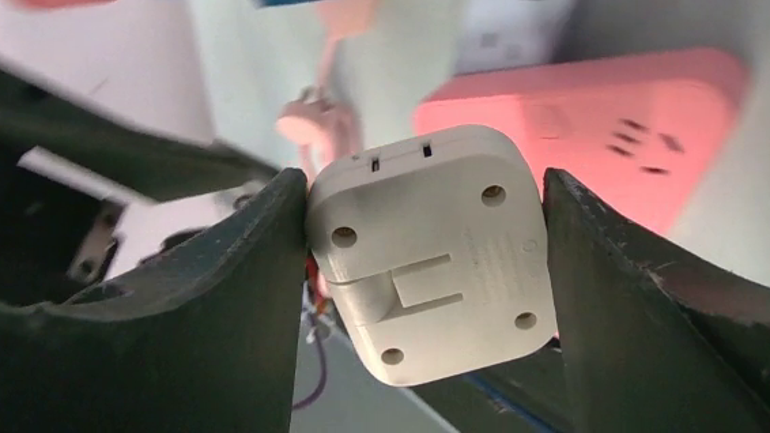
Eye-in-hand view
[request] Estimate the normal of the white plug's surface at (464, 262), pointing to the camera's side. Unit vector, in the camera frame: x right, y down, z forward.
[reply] x=-0.03, y=0.53, z=-0.85
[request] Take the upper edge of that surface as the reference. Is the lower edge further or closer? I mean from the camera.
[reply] further
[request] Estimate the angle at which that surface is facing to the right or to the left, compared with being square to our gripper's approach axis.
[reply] to the right by 3 degrees
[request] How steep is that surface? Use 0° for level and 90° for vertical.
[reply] 54 degrees
